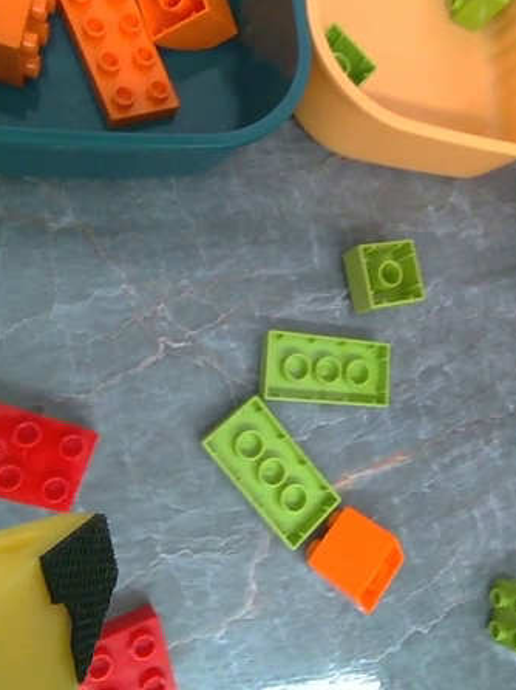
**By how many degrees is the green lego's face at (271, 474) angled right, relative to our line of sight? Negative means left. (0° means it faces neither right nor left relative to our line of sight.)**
19

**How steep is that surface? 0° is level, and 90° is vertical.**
1 degree.

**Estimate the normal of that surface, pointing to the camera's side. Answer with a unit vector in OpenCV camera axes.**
(0.30, -0.12, -0.95)

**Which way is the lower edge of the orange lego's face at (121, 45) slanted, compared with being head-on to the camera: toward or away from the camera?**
Toward.

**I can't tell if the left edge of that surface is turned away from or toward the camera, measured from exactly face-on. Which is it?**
Toward.

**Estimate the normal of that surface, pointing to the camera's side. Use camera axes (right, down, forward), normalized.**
(0.29, -0.08, -0.95)

